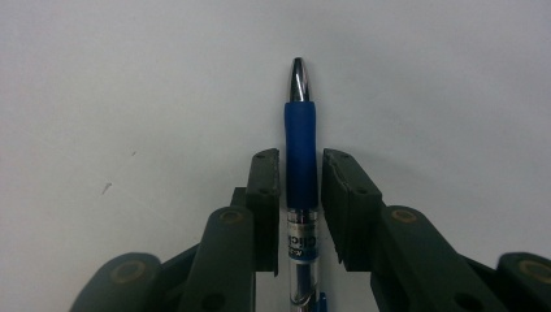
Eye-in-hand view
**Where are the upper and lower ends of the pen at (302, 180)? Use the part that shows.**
(299, 57) and (304, 311)

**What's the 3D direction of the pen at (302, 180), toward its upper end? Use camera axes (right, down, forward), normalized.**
[-0.03, -0.99, -0.14]

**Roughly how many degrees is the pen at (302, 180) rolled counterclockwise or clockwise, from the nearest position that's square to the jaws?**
counterclockwise by 2 deg

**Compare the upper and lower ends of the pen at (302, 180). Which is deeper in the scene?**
the lower end

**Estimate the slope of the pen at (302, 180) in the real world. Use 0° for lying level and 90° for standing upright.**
1 deg

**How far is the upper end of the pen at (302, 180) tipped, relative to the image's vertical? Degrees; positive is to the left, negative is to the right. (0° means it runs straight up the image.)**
1

